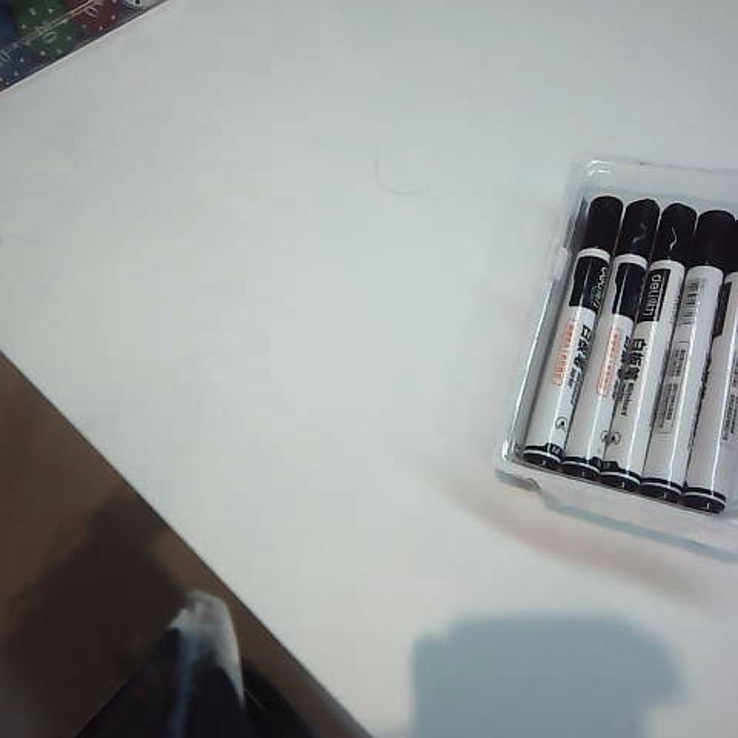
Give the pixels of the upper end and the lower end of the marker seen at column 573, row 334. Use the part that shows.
column 610, row 196 and column 538, row 465
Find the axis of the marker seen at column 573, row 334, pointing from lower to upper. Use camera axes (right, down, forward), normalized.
[0.31, -0.88, 0.36]
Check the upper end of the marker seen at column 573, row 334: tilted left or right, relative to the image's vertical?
right
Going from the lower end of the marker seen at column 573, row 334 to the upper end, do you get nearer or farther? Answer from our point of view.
farther
